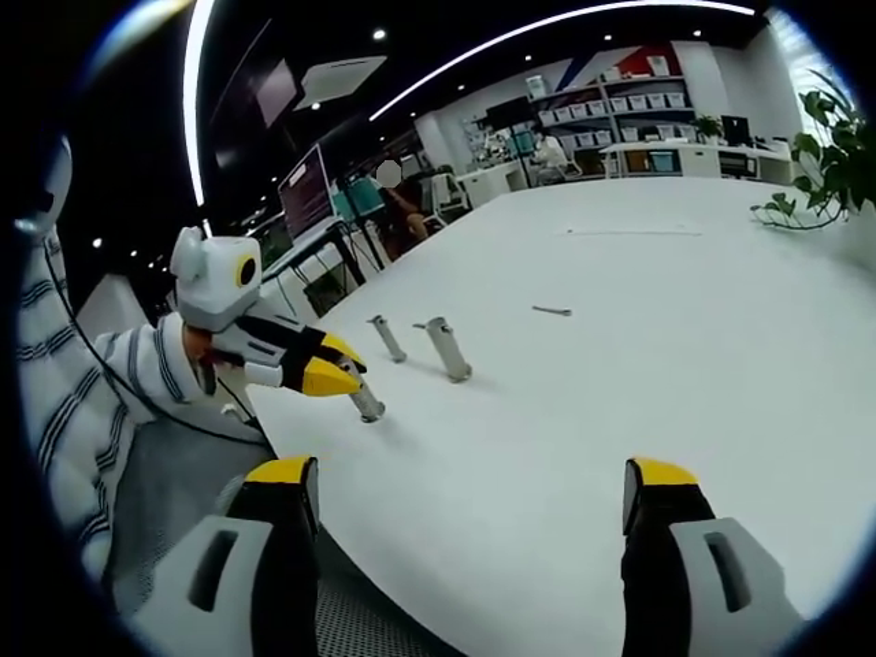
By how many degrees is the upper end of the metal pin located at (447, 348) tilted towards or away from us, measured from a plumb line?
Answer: away from us by 1°
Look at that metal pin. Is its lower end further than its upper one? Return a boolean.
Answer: true
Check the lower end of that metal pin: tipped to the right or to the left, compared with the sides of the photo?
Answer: to the right
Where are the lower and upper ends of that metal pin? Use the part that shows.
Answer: (463, 380) and (432, 316)
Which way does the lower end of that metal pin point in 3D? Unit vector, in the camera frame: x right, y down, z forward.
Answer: (0.39, 0.80, 0.46)
